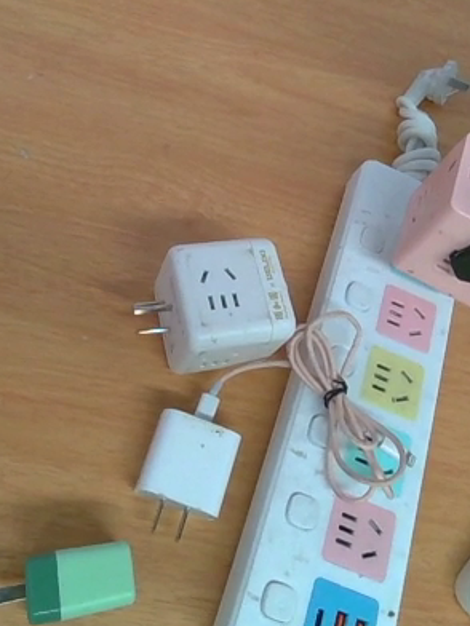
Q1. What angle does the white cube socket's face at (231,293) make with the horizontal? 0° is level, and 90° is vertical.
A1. 1°

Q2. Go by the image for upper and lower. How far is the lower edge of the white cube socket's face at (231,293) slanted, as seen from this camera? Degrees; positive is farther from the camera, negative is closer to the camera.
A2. -23

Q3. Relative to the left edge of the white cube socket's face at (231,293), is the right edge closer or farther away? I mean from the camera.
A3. farther away

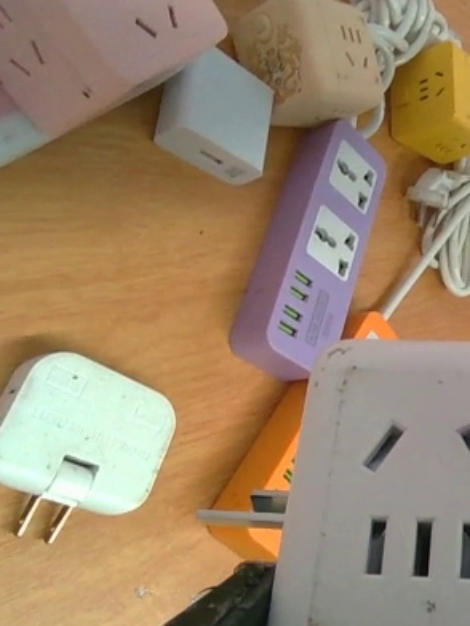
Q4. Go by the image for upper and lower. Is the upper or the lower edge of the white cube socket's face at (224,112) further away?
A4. upper

